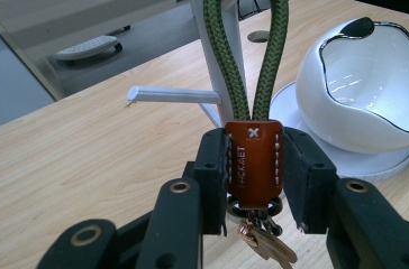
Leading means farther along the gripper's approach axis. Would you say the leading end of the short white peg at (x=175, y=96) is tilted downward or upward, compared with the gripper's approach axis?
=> down
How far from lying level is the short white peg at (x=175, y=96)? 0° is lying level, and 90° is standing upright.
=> 38°
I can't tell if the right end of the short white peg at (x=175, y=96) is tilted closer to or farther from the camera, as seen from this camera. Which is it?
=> farther
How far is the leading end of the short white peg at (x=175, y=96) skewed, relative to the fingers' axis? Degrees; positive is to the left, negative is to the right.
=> -36
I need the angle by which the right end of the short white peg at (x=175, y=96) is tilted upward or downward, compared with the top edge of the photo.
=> 4° down
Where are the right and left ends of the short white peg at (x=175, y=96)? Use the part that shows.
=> (x=220, y=98) and (x=127, y=92)
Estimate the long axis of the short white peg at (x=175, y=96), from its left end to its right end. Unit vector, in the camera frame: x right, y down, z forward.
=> (0.66, -0.08, 0.75)
